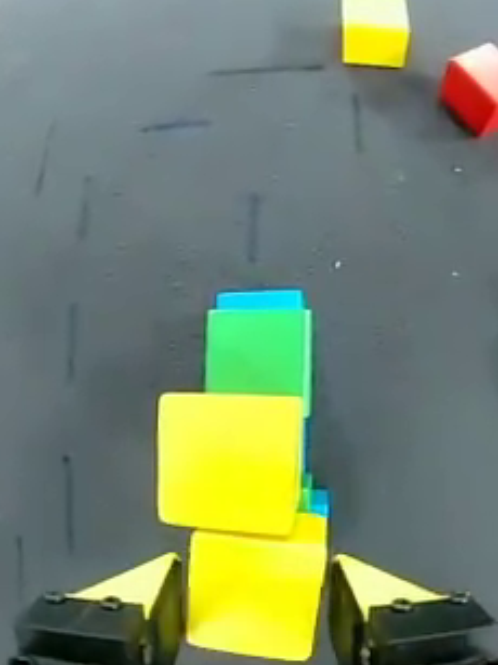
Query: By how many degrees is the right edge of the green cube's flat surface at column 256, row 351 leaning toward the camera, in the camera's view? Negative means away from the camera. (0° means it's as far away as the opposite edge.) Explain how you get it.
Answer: Normal (right, down, forward): (-0.15, -0.15, -0.98)
Result: 8
